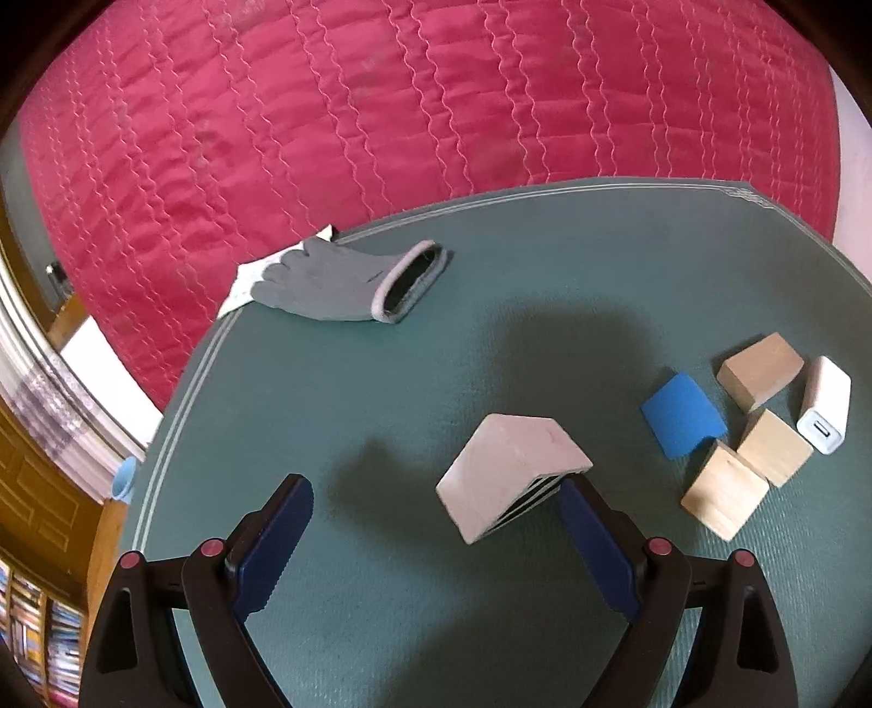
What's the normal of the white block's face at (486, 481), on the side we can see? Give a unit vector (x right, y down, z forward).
(-0.77, -0.22, -0.60)
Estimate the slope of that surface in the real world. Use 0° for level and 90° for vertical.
41°.
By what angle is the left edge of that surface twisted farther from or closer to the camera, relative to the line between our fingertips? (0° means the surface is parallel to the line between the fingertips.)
Farther by 50°.
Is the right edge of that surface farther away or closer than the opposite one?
Closer.
